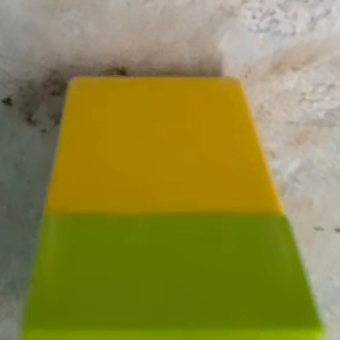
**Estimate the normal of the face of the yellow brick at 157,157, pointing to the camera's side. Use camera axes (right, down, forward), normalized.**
(0.02, -0.84, -0.55)

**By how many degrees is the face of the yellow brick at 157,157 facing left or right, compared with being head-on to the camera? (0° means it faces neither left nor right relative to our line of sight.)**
1 degree right

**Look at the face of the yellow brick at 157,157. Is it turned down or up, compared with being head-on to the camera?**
Up

